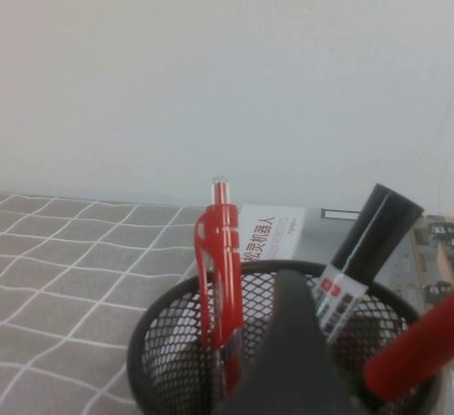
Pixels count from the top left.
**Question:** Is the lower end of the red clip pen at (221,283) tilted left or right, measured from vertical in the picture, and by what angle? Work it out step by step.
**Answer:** Ends: lower (226,394); upper (215,178)
Result: Right by 3°.

